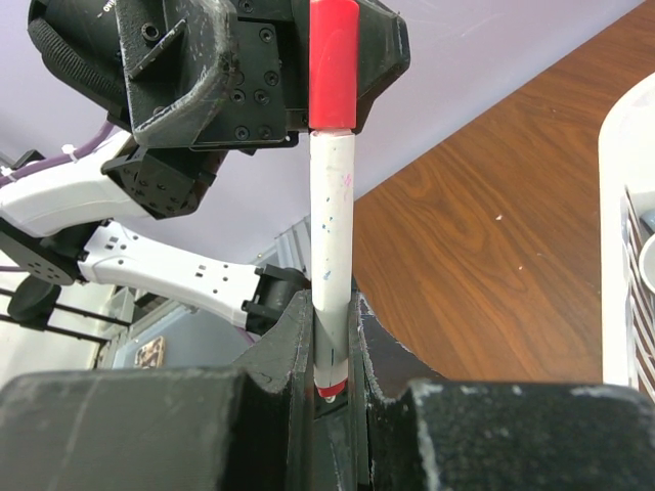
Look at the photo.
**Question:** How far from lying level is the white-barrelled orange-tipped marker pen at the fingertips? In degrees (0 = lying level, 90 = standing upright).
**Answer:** 50 deg

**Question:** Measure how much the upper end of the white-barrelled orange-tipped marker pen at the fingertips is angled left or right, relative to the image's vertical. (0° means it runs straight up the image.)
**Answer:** 0 deg

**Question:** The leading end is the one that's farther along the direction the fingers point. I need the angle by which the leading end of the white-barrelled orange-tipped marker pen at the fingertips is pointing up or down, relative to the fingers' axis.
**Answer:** up by 62 deg

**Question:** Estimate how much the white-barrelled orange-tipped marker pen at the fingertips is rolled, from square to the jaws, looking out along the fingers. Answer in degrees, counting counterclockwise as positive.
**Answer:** -1

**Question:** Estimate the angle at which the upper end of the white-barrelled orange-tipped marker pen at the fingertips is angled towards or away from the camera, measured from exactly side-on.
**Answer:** towards the camera by 21 deg

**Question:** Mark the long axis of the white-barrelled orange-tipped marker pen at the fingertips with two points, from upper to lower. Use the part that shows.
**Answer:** (333, 0) and (330, 397)

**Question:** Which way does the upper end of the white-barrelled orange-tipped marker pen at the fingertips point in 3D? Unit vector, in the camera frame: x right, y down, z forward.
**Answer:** [0.00, -0.93, -0.37]

